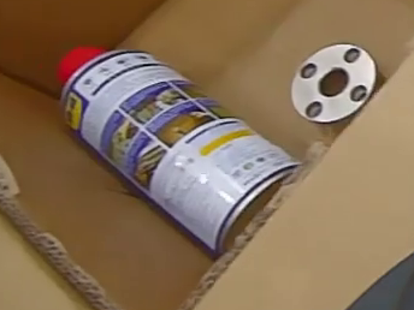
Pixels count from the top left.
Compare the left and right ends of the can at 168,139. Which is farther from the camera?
the left end
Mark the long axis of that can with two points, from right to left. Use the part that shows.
258,219 and 73,50
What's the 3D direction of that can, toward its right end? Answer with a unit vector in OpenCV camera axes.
[0.54, 0.56, -0.63]
